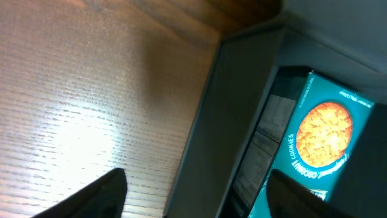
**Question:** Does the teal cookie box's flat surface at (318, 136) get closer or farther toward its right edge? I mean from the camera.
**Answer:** farther

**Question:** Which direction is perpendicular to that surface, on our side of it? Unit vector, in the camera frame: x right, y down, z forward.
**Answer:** x=0.23, y=0.19, z=-0.96

